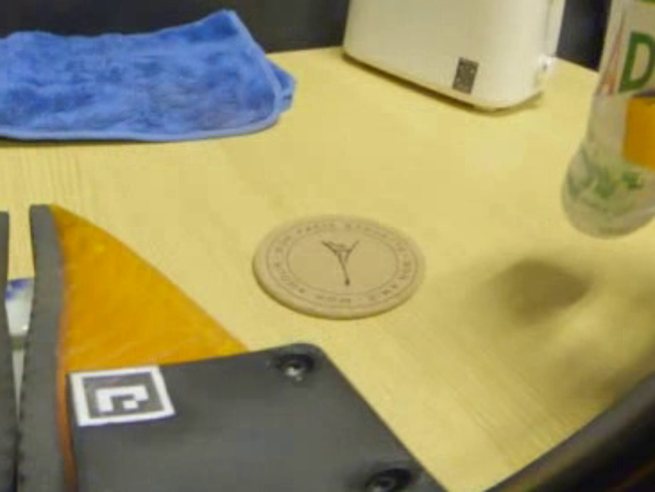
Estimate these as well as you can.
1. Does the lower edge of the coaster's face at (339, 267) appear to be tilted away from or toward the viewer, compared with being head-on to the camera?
Toward.
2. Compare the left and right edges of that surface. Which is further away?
Right.
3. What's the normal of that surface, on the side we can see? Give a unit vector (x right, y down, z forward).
x=0.20, y=-0.76, z=-0.61
